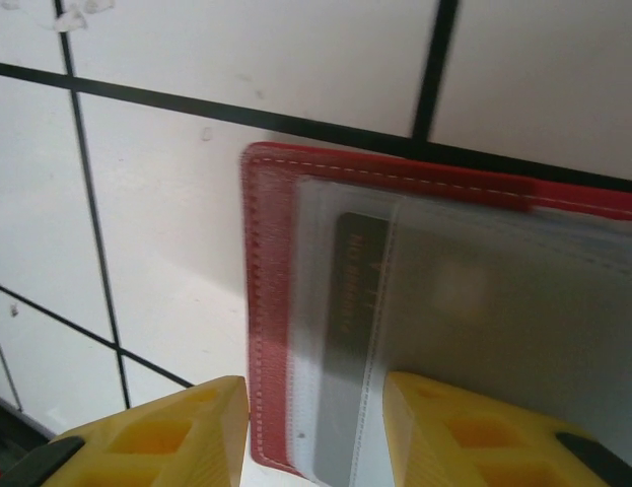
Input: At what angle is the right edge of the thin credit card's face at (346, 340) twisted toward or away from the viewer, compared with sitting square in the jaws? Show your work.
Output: Normal (right, down, forward): (-0.47, 0.38, -0.80)
Line between the fingertips: (1.00, -0.02, 0.01)
Result: 29° toward the viewer
